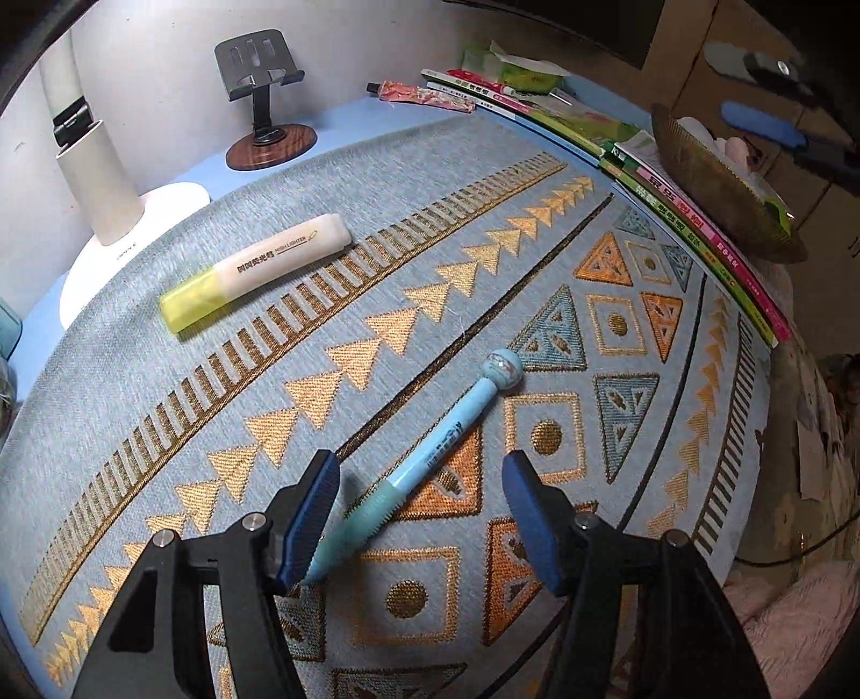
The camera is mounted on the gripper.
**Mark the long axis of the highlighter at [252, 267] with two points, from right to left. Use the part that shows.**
[347, 225] and [163, 319]

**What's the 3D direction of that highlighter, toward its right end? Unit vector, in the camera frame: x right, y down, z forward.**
[0.81, -0.46, 0.37]

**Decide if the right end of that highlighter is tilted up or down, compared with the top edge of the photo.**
up

